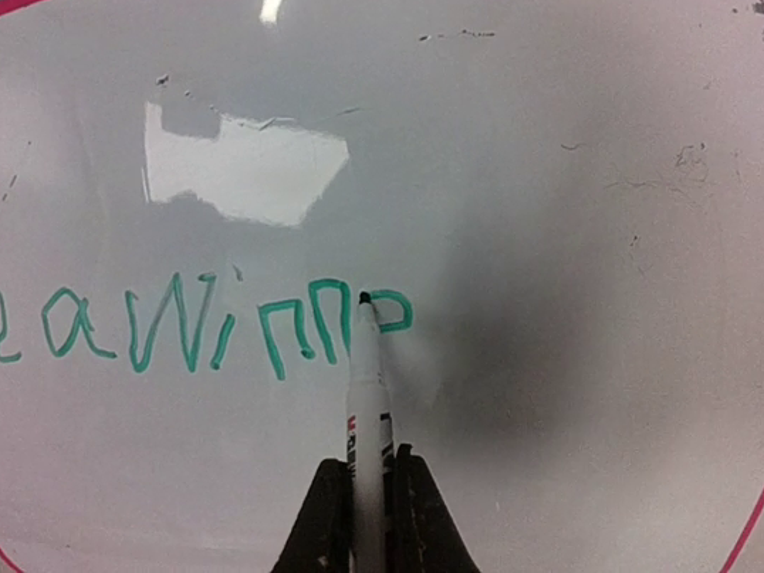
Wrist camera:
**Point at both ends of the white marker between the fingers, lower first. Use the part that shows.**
(375, 572) and (364, 292)

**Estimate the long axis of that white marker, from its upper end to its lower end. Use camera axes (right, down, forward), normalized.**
[0.05, 0.46, -0.89]

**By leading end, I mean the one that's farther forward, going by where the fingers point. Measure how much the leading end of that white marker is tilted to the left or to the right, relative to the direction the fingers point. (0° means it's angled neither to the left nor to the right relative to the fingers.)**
left by 1 degree

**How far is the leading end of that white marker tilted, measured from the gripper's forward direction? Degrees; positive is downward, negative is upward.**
5

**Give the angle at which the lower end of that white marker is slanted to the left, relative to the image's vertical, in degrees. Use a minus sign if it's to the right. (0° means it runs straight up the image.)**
-2

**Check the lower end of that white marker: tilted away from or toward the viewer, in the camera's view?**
toward

